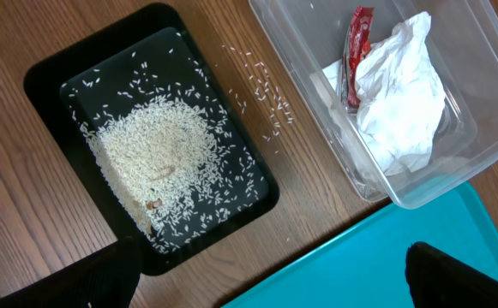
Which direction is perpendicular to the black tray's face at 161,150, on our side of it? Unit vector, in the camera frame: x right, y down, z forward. [0.01, 0.00, -1.00]
